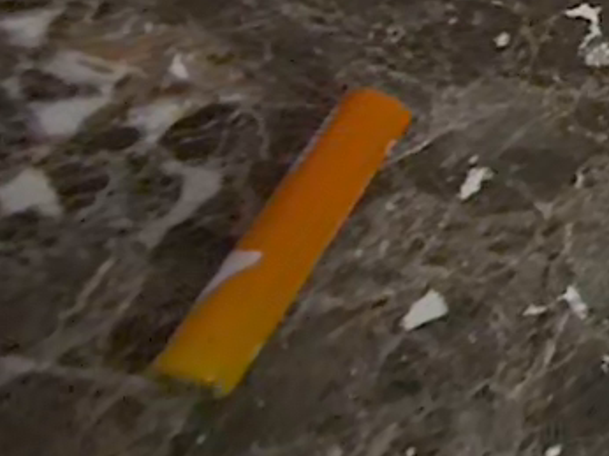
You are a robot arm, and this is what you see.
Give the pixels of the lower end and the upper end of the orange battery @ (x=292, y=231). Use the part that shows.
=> (x=188, y=384) and (x=385, y=94)
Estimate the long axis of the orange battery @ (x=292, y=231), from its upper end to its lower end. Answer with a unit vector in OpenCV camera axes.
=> [-0.44, 0.85, -0.29]
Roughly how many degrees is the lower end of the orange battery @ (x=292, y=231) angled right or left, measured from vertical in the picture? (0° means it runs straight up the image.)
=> left by 34°
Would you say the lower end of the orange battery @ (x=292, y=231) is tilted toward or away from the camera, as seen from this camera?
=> toward
